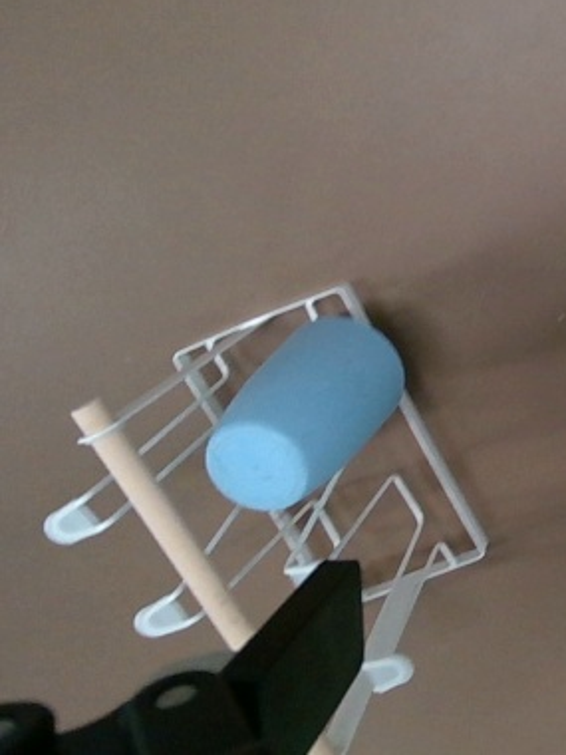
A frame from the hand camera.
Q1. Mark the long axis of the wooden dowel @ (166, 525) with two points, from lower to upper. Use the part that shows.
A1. (245, 643) and (84, 405)

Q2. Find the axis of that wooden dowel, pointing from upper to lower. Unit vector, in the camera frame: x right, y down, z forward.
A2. [0.47, 0.86, 0.21]

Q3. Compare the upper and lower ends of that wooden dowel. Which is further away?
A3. the lower end

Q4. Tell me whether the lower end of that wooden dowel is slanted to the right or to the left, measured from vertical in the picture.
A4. to the right

